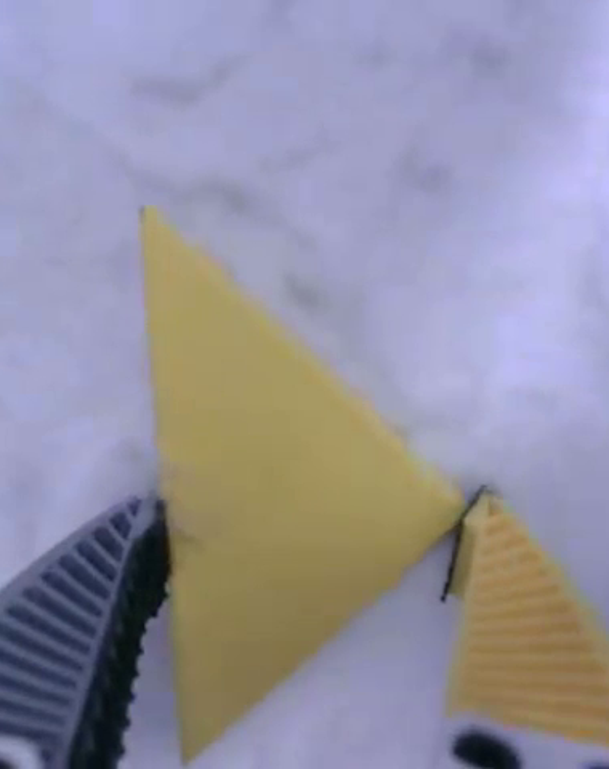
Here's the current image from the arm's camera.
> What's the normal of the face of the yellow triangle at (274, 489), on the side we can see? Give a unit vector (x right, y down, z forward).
x=0.06, y=0.29, z=-0.95
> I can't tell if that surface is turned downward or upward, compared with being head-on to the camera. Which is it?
Downward
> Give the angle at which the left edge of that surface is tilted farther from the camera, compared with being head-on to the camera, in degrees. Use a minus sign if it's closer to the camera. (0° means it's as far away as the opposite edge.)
-1
